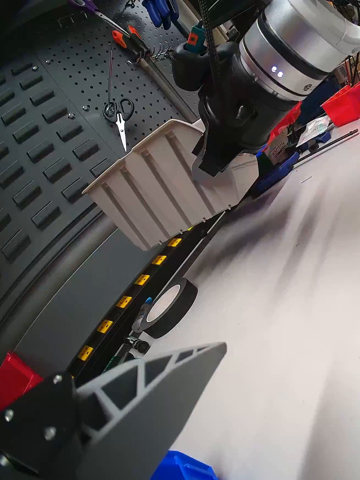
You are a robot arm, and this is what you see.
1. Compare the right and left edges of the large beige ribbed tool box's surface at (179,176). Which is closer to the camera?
right
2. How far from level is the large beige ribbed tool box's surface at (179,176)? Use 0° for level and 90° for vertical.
89 degrees
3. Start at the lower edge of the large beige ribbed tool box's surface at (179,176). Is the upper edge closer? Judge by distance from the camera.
yep
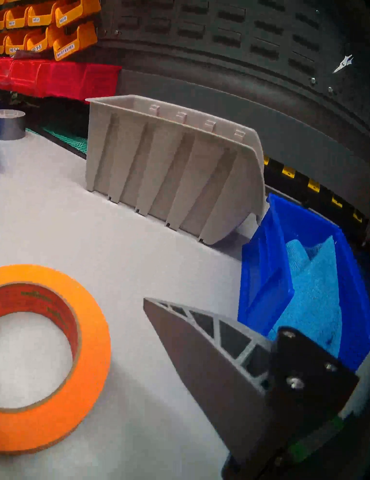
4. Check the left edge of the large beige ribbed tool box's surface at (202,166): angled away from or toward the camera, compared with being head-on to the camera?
away
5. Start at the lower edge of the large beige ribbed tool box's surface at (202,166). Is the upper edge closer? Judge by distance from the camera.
yep
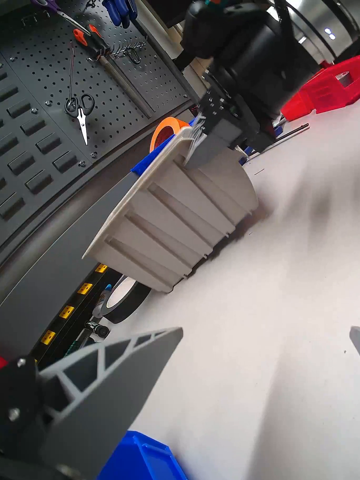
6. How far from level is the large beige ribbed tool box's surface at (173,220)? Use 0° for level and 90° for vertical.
78 degrees
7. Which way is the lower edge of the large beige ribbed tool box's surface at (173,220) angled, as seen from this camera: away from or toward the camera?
away
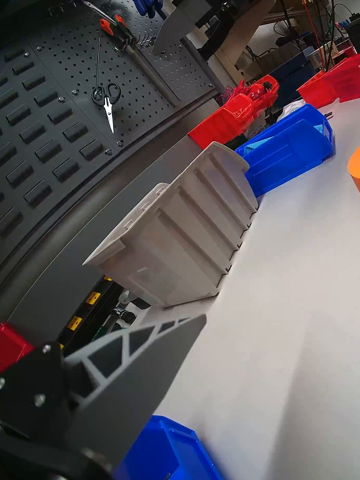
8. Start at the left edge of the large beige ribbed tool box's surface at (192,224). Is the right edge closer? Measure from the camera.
nope
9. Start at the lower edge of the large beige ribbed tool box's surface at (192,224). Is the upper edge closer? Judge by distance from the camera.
nope
